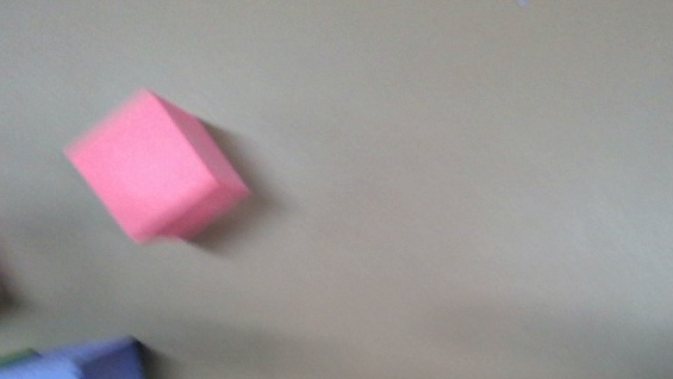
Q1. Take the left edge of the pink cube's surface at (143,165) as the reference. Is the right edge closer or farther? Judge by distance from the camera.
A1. closer

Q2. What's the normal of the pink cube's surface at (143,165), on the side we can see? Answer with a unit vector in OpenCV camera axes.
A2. x=-0.10, y=-0.10, z=-0.99

